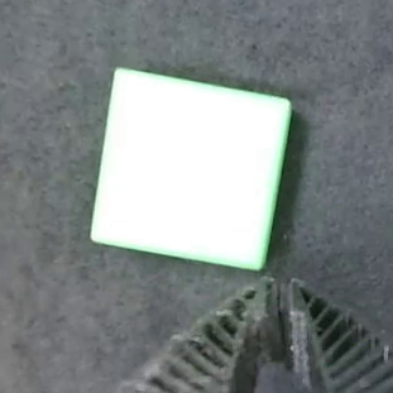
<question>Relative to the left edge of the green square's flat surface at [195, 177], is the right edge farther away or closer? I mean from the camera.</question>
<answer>closer</answer>
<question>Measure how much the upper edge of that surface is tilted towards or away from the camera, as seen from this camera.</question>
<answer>away from the camera by 2°</answer>
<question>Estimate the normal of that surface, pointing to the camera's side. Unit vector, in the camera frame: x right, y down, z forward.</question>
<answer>x=-0.23, y=0.00, z=-0.97</answer>
